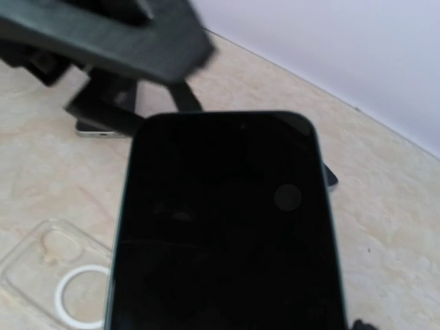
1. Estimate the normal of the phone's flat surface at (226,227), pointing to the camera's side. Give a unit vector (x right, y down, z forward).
(-0.06, -0.56, -0.82)
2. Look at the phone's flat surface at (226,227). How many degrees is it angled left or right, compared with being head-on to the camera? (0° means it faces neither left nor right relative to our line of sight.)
Left by 3 degrees
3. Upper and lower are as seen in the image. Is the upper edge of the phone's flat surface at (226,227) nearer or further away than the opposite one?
Further away
